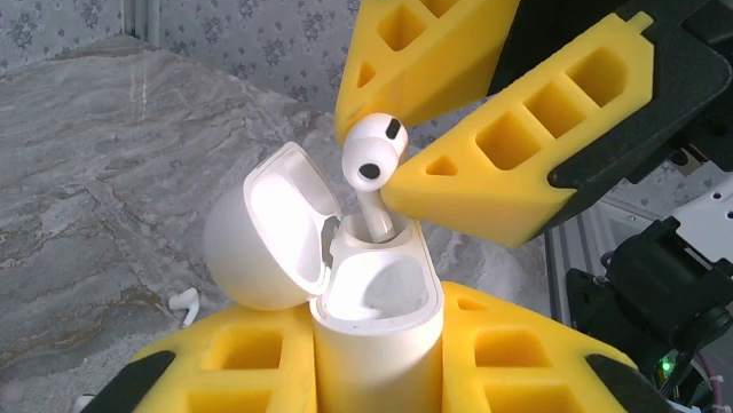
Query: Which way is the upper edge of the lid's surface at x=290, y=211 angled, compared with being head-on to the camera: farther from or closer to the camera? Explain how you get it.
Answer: Normal (right, down, forward): x=0.72, y=-0.53, z=-0.44
Result: farther from the camera
